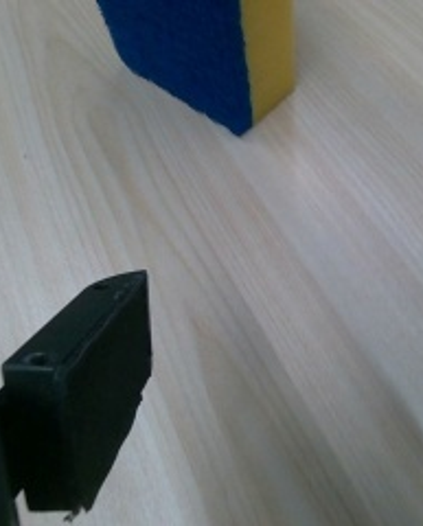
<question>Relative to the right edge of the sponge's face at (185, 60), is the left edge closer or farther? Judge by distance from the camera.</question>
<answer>Farther</answer>
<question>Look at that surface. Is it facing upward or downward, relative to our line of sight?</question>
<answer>Down</answer>
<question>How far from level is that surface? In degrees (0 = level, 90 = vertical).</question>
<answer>86 degrees</answer>
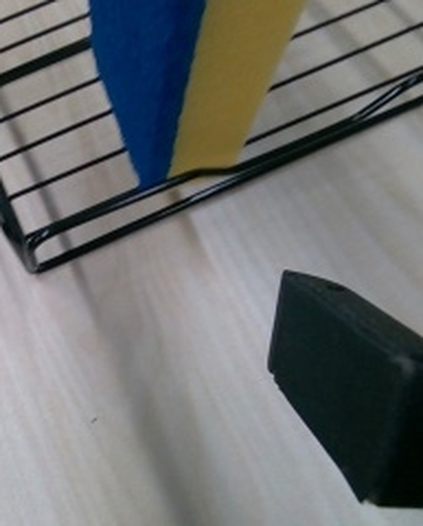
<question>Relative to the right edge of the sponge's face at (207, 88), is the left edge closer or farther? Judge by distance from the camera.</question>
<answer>Closer</answer>
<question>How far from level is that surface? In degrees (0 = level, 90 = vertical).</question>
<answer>89 degrees</answer>
